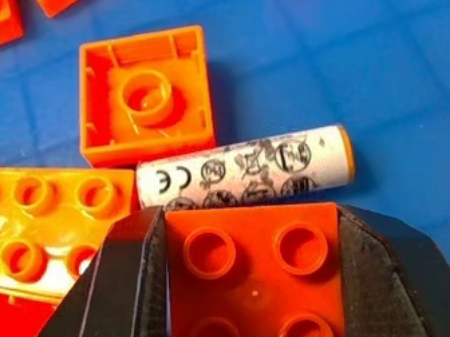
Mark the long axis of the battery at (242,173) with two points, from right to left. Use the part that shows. (352,152) and (138,194)
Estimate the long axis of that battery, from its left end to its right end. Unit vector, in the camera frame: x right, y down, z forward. (0.98, -0.19, 0.05)
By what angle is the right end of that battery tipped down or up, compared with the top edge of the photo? 11° up
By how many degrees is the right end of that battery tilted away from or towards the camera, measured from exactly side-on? 5° away from the camera
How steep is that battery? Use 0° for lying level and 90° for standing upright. 1°
